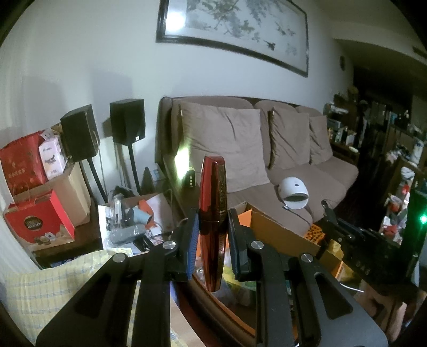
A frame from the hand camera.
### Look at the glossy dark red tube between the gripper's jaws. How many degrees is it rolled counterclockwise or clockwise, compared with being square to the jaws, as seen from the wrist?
counterclockwise by 1°

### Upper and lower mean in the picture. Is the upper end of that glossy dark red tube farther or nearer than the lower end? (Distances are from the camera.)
nearer

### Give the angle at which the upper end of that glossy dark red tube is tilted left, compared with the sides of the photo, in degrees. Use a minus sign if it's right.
0

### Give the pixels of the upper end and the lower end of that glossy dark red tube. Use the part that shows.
(213, 156) and (213, 291)

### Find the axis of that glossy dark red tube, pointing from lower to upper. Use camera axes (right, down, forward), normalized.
(0.00, -0.98, -0.19)

